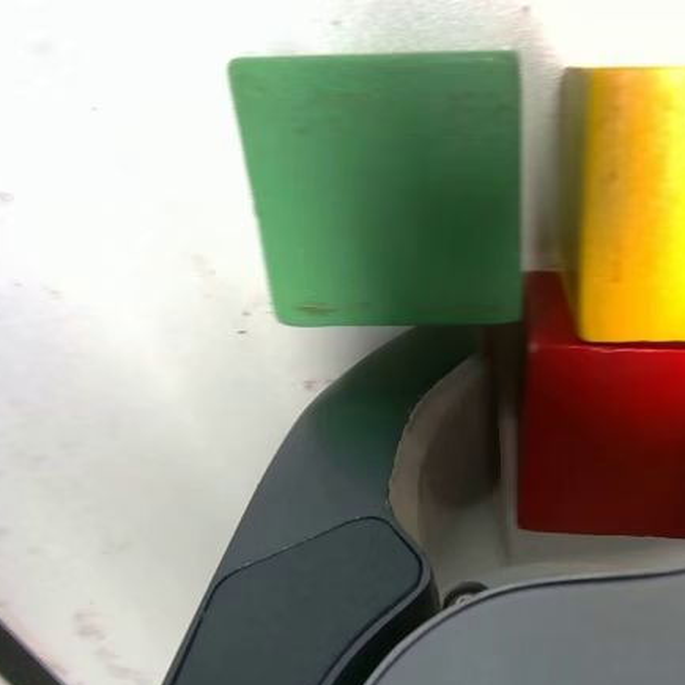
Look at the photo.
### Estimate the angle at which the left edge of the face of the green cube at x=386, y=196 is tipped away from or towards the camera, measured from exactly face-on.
away from the camera by 8 degrees

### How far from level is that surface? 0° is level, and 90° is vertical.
2 degrees

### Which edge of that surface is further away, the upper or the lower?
the lower edge

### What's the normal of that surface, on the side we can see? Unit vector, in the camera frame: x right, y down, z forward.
(-0.20, 0.39, -0.90)

